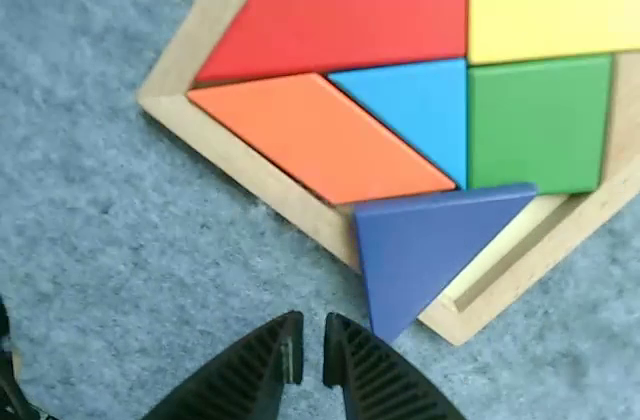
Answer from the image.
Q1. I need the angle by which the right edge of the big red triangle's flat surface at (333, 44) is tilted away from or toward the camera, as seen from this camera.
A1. Toward by 2°.

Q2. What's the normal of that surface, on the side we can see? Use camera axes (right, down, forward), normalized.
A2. x=-0.07, y=0.28, z=-0.96

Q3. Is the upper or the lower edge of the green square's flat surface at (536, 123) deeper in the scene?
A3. Lower.

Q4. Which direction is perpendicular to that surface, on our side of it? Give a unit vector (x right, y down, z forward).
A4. x=-0.04, y=0.30, z=-0.95

